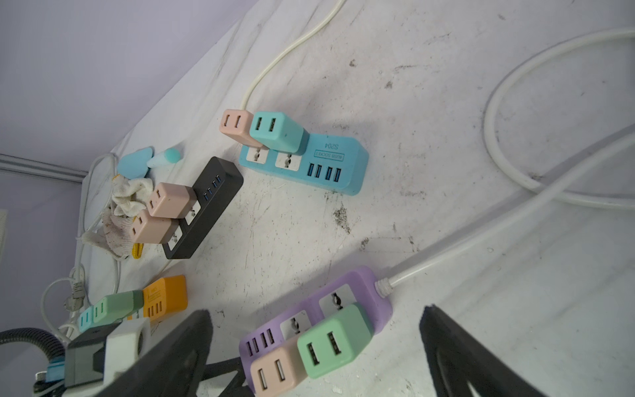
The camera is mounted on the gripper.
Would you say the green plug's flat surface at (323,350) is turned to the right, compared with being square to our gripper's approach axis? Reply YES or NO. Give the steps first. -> Normal (right, down, forward): [-0.42, -0.11, -0.90]
Fingers: [-0.03, -0.47, 0.88]
Result: NO
